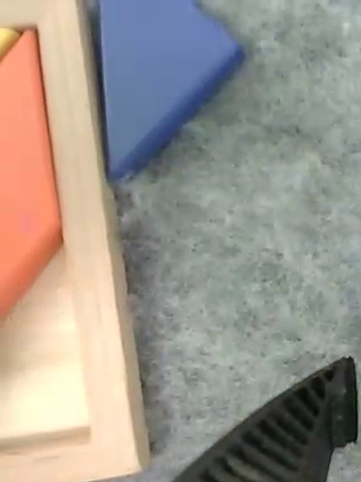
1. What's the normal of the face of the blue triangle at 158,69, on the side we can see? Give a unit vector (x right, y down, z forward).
x=-0.25, y=-0.09, z=-0.96
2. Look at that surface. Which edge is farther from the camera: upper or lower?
upper
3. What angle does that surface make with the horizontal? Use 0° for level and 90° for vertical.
2 deg
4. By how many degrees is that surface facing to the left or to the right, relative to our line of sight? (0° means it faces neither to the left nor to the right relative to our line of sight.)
16 deg left
